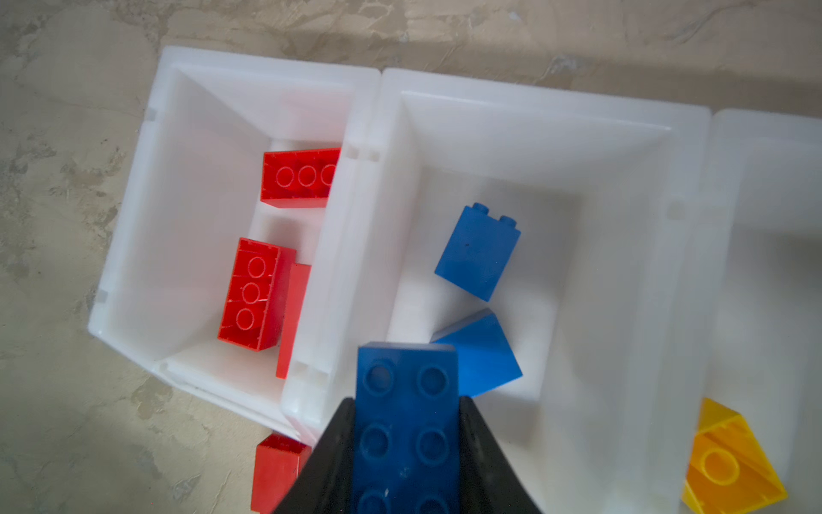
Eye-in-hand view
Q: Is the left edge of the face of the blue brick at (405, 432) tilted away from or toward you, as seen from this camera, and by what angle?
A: Away from me by 9°.
